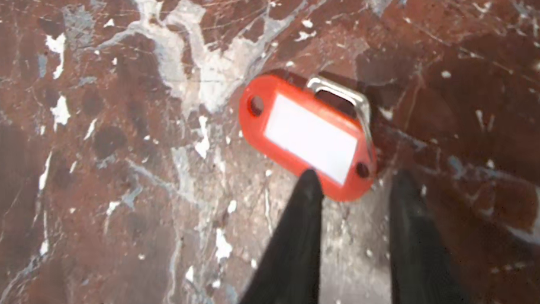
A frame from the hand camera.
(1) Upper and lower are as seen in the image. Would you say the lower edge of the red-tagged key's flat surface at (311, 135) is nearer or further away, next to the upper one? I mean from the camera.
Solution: Further away.
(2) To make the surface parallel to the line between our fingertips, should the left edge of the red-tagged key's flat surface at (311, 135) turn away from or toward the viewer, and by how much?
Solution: Turn it 21 degrees toward the viewer.
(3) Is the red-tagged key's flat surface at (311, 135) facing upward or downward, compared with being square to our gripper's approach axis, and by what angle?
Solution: 36 degrees up.
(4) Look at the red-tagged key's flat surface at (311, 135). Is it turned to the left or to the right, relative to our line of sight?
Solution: Left.
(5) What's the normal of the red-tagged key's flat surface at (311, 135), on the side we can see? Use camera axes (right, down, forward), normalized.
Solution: x=-0.51, y=0.22, z=-0.83
